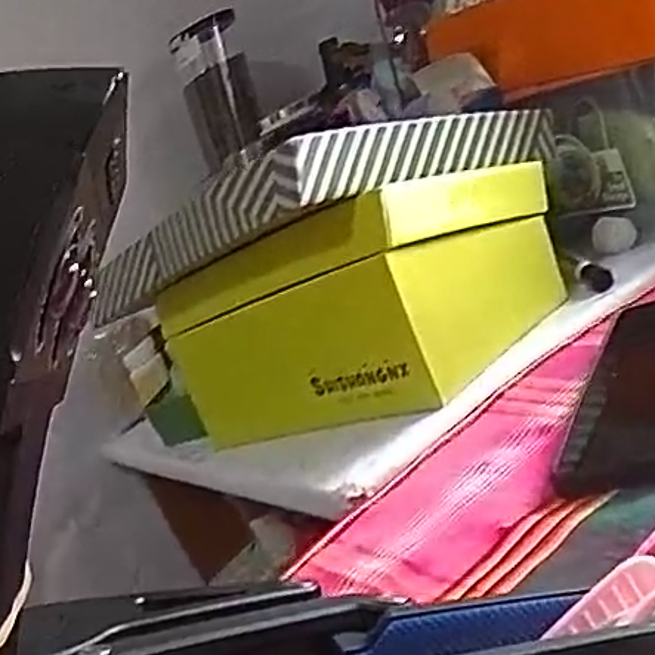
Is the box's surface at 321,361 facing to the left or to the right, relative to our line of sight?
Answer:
to the left
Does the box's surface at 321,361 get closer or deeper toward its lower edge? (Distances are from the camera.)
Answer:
deeper
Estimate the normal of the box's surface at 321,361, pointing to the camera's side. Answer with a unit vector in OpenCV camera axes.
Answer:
[-0.67, 0.43, -0.60]
